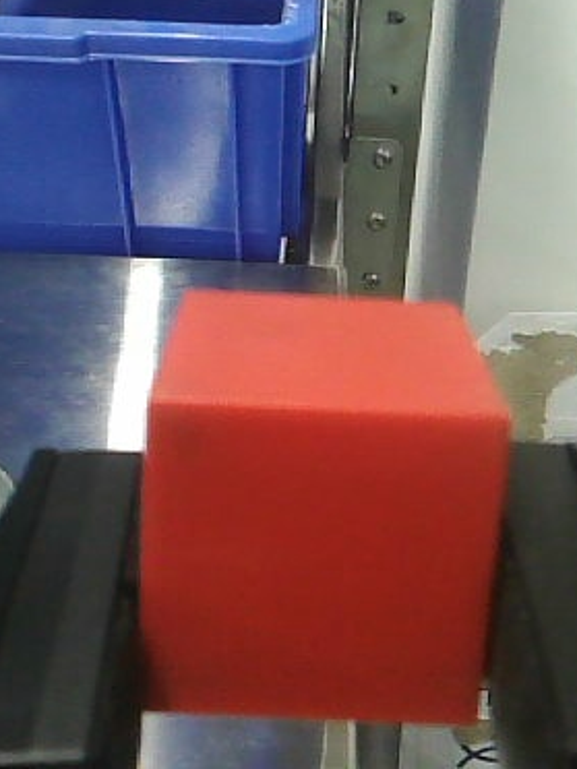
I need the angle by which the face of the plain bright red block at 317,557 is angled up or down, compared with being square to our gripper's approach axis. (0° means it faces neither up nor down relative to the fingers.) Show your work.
Normal (right, down, forward): (0.06, 0.52, -0.86)
Fingers: (0.01, -0.49, 0.87)
Result: 2 degrees down.

